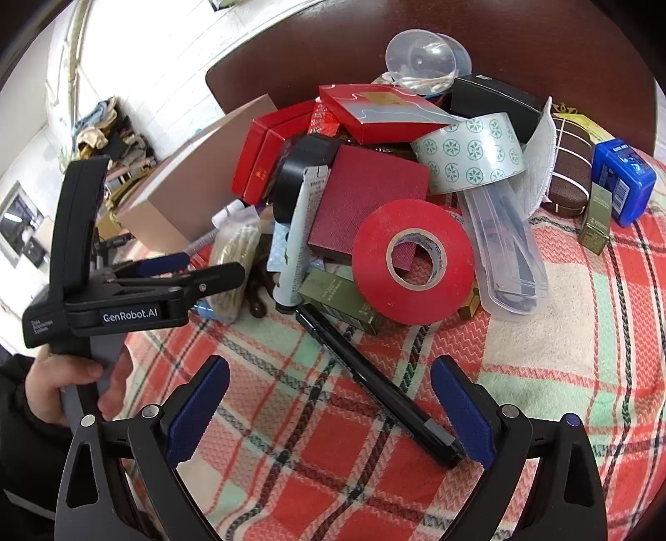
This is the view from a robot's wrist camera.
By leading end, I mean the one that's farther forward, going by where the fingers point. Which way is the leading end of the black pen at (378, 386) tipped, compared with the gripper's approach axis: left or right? left
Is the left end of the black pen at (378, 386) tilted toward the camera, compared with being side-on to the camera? no
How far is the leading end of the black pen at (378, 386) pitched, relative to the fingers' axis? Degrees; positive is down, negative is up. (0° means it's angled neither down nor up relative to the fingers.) -18
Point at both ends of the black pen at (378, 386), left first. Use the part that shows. (300, 306) and (459, 461)
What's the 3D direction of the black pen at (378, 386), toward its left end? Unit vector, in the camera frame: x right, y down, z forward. x=-0.56, y=-0.41, z=0.71
